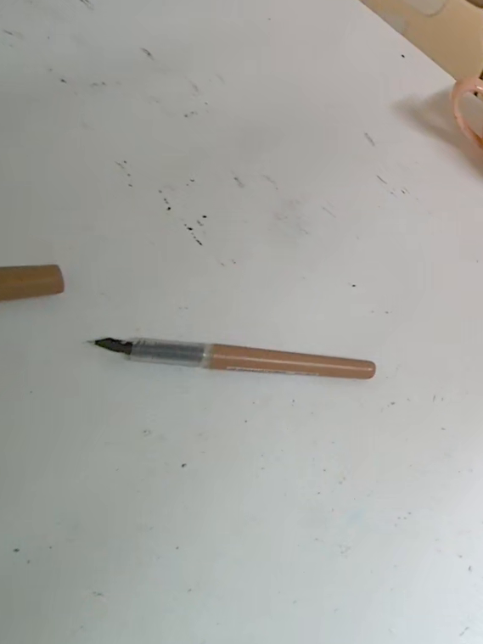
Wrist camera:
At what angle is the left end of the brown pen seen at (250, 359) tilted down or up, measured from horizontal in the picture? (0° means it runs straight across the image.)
Up by 5 degrees
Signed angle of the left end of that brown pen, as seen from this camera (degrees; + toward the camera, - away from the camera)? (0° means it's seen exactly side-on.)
7
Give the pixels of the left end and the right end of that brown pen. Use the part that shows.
(93, 345) and (375, 370)
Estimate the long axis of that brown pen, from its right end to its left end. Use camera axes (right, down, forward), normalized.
[-0.98, -0.16, -0.09]
